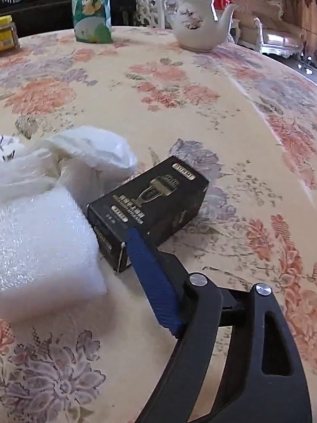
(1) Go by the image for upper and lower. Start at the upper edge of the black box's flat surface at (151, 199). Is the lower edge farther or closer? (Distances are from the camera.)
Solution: closer
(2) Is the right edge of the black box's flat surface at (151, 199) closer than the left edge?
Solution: no
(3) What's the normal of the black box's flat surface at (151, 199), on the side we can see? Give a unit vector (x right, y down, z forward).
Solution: [0.18, -0.60, -0.78]
